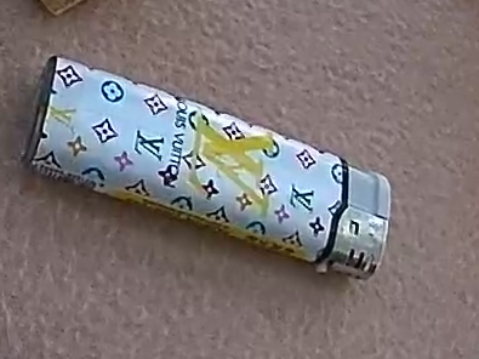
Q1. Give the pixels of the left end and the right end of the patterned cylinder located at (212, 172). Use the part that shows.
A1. (32, 109) and (388, 239)

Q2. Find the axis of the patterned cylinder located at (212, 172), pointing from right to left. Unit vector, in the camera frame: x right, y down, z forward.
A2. [-0.85, -0.30, -0.43]

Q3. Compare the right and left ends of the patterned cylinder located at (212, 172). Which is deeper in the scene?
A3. right

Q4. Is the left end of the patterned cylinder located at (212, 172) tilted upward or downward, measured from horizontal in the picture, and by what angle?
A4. up by 20°

